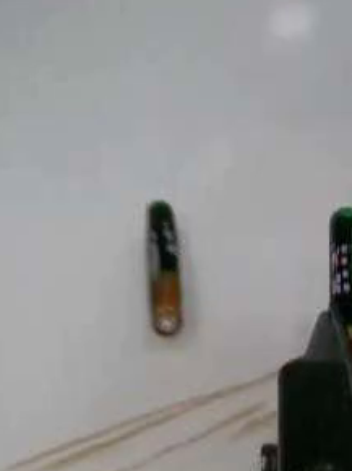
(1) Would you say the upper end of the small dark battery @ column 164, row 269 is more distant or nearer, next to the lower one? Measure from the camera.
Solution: More distant.
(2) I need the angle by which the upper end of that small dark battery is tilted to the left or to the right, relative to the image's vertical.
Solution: To the left by 3 degrees.
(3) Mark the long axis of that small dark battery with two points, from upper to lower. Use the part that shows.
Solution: column 160, row 201 and column 168, row 335
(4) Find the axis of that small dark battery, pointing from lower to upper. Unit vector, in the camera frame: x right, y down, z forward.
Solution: [-0.06, -0.67, 0.74]
